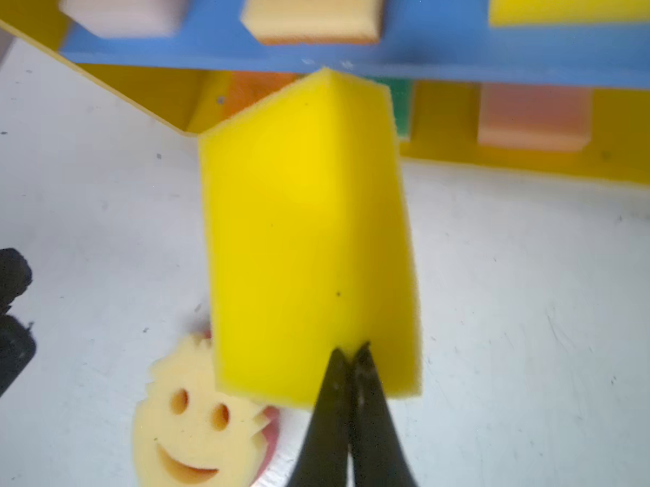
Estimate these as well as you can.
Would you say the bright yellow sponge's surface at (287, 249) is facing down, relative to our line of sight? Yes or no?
Yes.

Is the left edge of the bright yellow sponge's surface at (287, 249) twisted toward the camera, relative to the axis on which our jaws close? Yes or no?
No.

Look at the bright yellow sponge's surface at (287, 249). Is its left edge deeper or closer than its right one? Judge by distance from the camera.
Deeper.

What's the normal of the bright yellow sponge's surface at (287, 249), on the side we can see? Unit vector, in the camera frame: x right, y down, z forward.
[-0.69, 0.13, -0.71]

